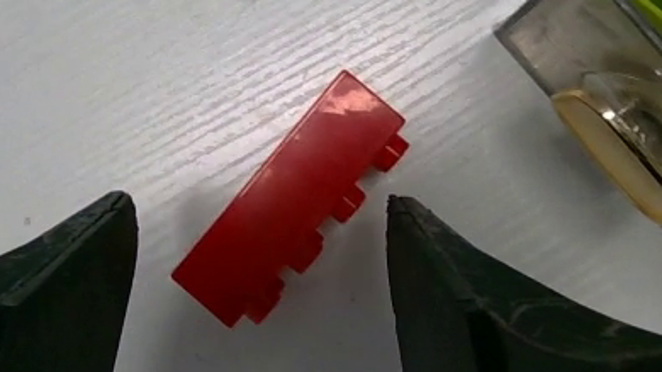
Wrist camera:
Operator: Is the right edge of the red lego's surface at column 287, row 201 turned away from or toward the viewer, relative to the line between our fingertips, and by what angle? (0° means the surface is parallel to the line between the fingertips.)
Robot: 2° toward
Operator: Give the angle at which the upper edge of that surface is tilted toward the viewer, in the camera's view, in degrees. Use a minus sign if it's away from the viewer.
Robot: 4
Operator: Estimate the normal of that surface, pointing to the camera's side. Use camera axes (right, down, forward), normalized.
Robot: (0.02, 0.05, -1.00)
